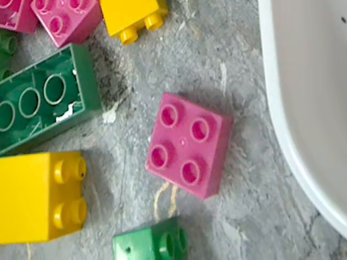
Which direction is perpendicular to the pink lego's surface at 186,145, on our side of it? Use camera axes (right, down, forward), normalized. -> x=-0.36, y=-0.01, z=-0.93
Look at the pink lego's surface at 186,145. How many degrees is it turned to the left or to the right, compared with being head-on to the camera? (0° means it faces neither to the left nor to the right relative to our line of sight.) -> 20° to the left.
